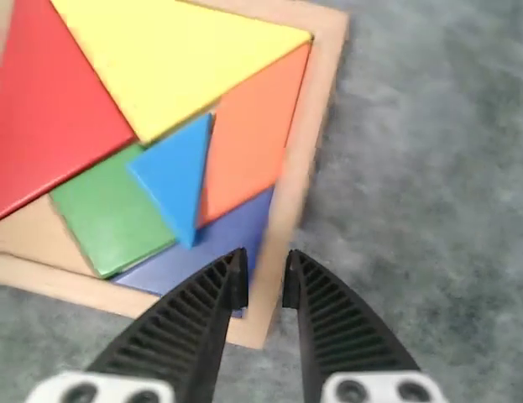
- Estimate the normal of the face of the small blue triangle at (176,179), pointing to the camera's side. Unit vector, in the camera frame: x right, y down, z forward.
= x=-0.02, y=0.01, z=-1.00
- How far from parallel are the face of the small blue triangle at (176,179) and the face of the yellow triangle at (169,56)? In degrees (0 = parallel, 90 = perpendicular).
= 4 degrees
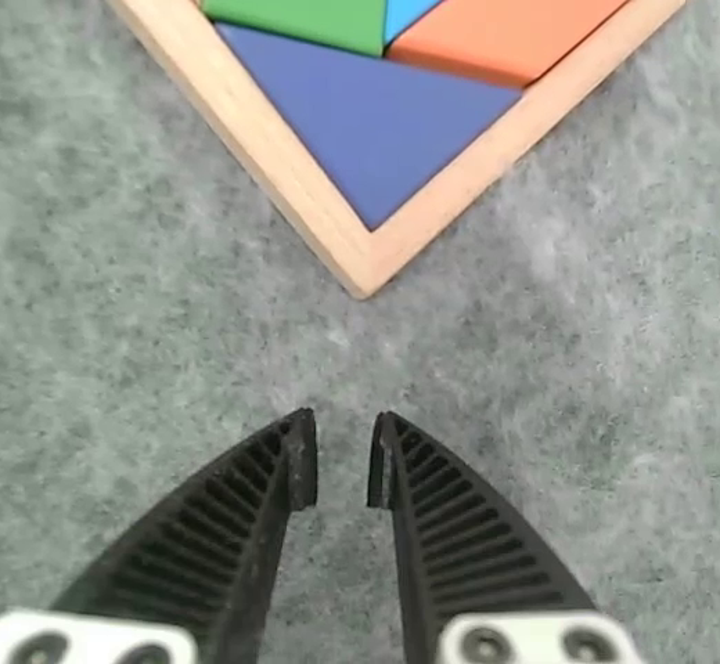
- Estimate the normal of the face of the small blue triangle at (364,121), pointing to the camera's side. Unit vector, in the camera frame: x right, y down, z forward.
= x=0.39, y=0.02, z=-0.92
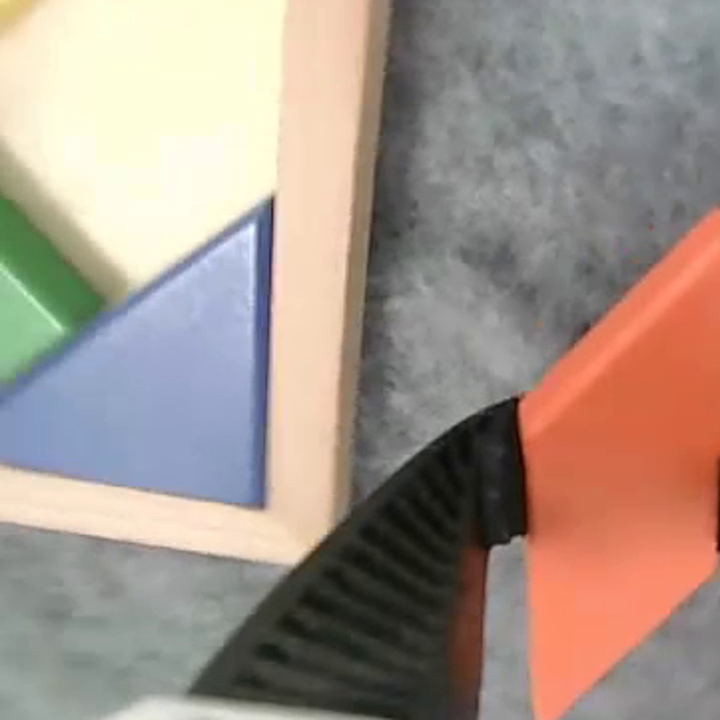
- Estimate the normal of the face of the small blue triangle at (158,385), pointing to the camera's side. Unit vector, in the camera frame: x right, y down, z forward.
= x=-0.31, y=0.42, z=-0.85
